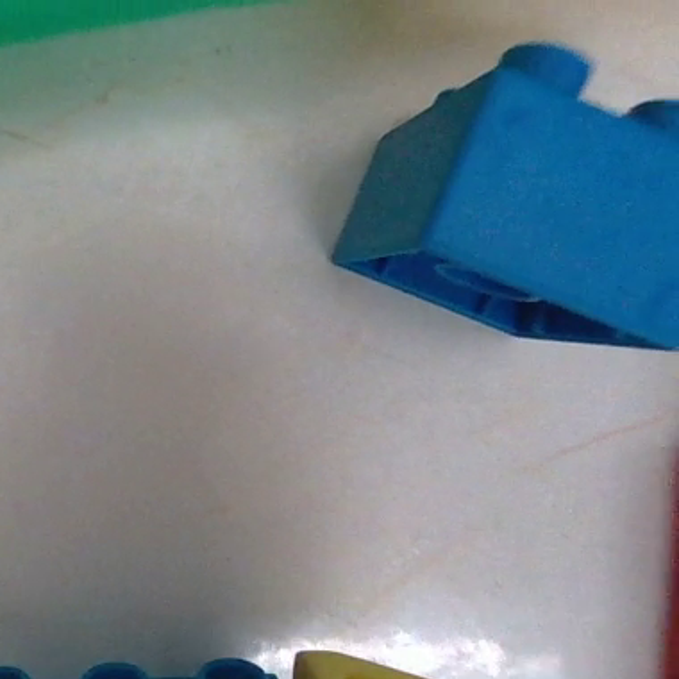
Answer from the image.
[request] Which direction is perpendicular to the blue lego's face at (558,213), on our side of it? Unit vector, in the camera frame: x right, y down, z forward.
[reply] (0.31, 0.09, -0.95)
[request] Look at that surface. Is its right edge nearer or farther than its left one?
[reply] Farther.
